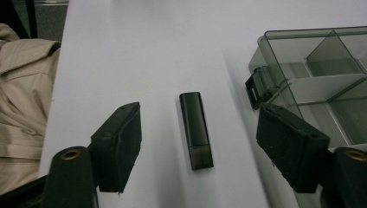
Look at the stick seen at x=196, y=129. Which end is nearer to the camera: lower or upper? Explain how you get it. Ends: lower x=203, y=168; upper x=189, y=92
Axis, upper to lower (right, down, forward): (0.15, 0.90, -0.42)
Result: Lower.
